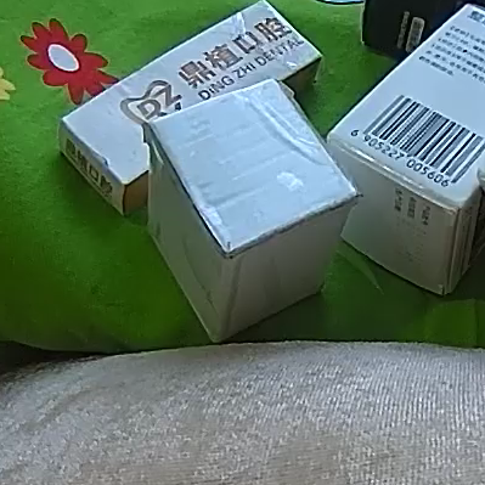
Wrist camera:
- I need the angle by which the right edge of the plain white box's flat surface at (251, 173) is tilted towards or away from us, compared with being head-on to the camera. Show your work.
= Normal (right, down, forward): [0.05, -0.53, -0.84]
Result: Away by 5 degrees
